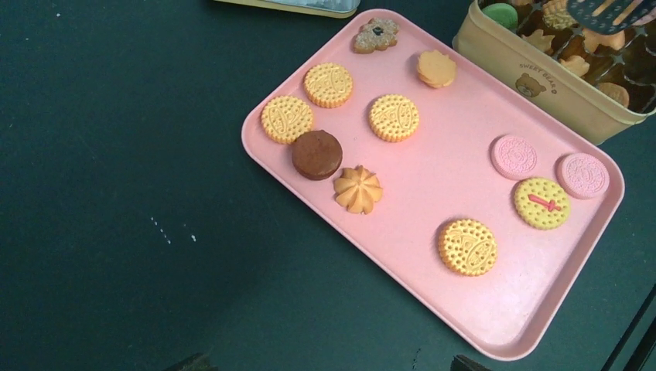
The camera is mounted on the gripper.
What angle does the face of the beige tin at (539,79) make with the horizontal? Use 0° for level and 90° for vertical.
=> 88 degrees
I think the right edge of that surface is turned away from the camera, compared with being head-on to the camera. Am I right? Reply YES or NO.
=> NO
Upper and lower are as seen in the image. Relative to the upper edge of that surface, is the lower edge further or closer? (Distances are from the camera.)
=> further
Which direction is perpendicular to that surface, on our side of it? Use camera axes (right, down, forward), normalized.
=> x=-0.67, y=0.69, z=-0.29
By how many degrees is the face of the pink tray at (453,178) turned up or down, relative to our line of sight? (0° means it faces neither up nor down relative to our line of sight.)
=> up by 21 degrees
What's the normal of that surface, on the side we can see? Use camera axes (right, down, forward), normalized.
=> x=0.02, y=-0.32, z=-0.95
